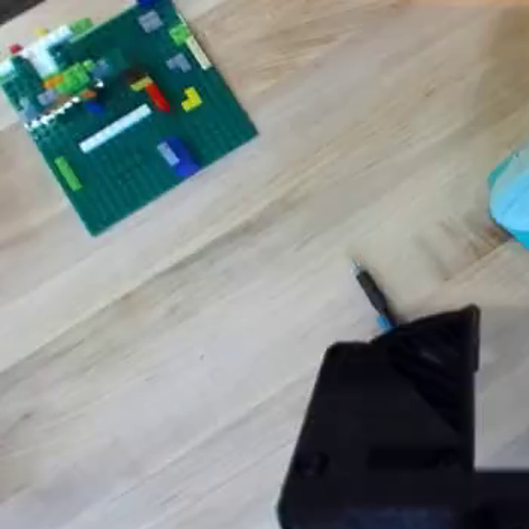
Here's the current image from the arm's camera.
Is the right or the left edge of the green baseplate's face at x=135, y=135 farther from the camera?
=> The left edge.
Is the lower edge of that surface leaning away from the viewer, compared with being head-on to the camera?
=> No.
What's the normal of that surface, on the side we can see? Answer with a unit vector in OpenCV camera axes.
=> [-0.34, -0.13, -0.93]
